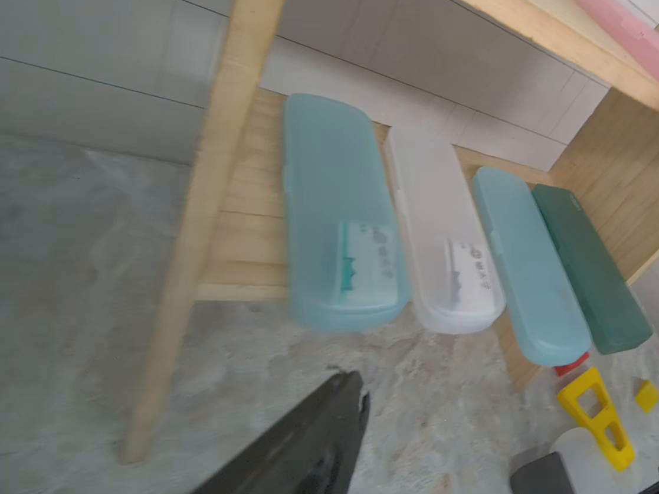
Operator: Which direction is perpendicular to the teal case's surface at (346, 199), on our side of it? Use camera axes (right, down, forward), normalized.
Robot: x=0.18, y=-0.62, z=-0.76
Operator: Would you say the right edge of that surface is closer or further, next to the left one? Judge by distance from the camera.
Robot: Further.
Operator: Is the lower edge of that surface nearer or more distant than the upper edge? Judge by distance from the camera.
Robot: Nearer.
